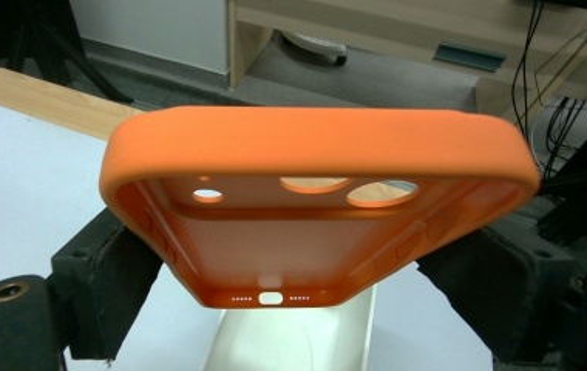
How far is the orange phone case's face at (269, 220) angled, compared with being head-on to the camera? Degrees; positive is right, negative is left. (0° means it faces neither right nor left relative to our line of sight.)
2

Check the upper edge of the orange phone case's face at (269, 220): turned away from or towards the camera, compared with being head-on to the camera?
towards

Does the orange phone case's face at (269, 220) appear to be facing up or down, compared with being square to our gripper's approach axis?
down

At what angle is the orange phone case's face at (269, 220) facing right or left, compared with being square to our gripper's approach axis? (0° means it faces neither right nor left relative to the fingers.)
0°

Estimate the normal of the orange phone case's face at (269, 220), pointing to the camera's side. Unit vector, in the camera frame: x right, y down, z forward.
x=0.05, y=0.88, z=-0.48

